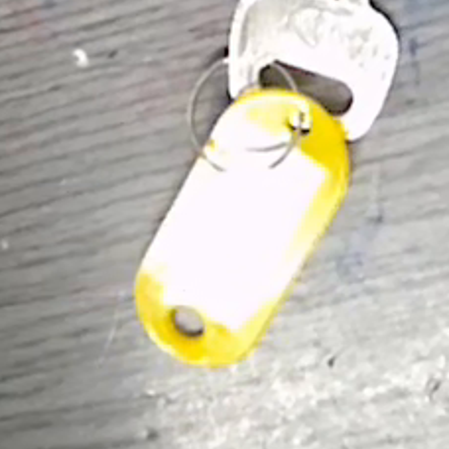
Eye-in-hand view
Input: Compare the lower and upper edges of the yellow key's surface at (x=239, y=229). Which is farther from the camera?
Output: The lower edge.
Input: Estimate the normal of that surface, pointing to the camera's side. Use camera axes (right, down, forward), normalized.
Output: (-0.29, 0.44, -0.85)
